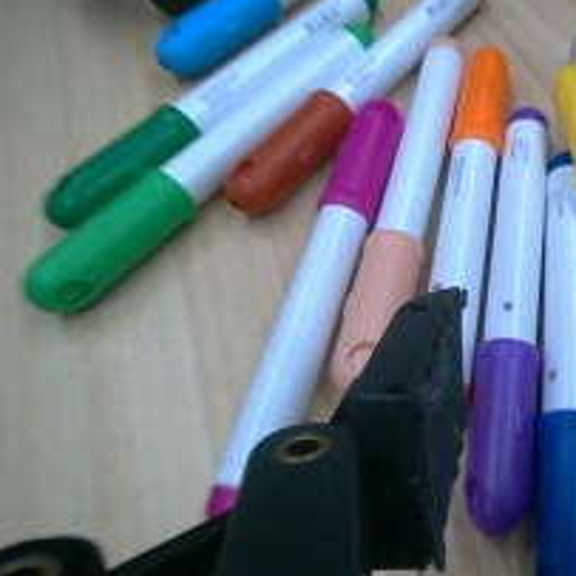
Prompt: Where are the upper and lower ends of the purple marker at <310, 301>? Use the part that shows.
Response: <389, 103> and <225, 518>

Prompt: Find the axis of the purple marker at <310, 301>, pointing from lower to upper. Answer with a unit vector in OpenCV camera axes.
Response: x=0.34, y=-0.86, z=0.39

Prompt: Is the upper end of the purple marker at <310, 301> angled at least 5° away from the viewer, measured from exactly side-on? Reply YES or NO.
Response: YES

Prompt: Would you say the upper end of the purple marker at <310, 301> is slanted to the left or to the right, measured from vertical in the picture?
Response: To the right

